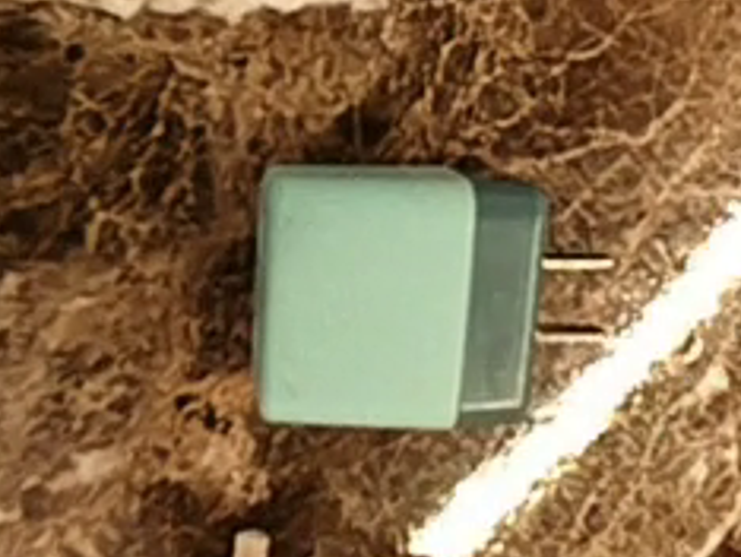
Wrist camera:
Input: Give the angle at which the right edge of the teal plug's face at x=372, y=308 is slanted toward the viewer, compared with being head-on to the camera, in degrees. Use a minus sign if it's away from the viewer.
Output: -7
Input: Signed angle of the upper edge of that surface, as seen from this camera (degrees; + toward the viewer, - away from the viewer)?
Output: 13
